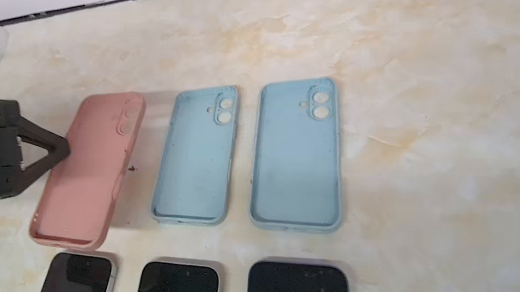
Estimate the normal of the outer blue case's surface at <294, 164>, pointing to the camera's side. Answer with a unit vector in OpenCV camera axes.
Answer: x=-0.15, y=-0.55, z=-0.82
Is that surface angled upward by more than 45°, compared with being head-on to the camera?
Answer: no
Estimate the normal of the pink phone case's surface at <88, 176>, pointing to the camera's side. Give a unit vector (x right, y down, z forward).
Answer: x=-0.13, y=-0.52, z=-0.84
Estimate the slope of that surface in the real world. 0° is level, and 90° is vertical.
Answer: 3°
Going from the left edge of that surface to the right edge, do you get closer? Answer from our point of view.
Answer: yes
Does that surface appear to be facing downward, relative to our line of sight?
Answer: no
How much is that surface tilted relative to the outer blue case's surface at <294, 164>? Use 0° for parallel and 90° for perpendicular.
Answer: 3°
